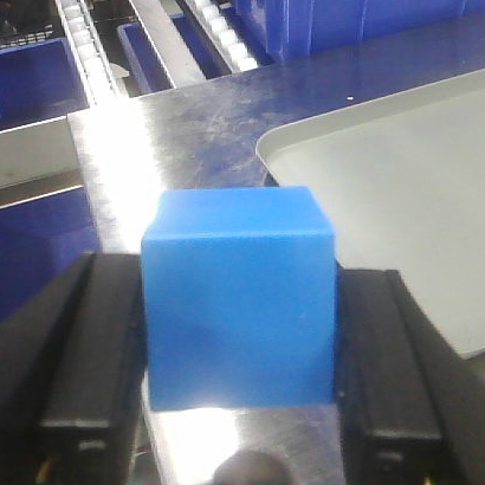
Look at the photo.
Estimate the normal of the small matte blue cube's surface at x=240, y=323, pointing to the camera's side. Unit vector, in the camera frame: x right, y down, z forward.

x=0.02, y=0.33, z=-0.94

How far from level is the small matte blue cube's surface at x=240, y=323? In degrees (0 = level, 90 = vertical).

66 deg.

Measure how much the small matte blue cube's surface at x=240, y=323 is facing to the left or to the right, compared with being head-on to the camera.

1 deg right.

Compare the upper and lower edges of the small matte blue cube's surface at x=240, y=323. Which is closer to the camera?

Upper.

